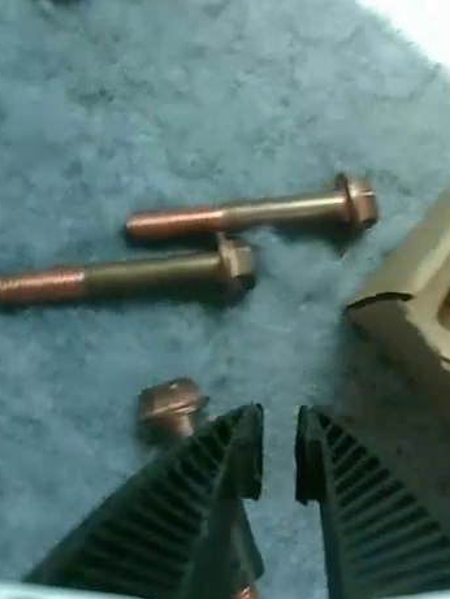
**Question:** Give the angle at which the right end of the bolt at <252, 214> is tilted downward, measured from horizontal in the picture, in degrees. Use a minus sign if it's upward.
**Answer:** -7

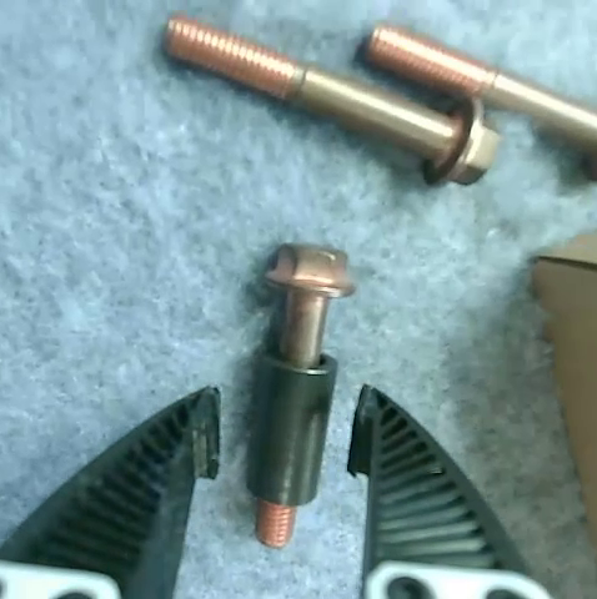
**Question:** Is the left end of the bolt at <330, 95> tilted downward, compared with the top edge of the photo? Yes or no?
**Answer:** no

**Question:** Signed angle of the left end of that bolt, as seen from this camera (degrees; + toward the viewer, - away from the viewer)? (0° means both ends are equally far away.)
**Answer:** 11

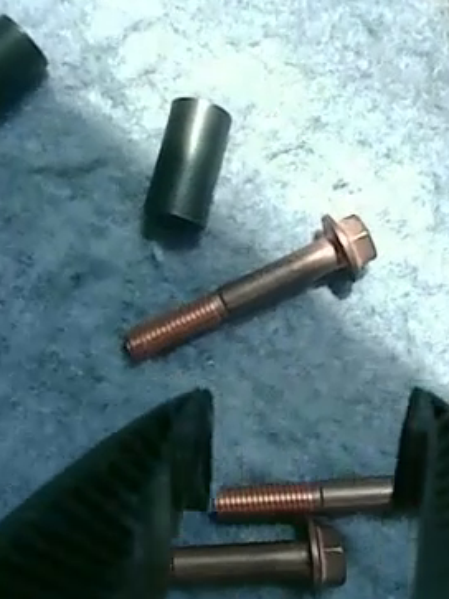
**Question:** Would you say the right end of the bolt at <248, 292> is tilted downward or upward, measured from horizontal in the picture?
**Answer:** up

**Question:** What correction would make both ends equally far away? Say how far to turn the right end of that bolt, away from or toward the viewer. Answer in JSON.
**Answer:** {"turn": "toward", "degrees": 2}

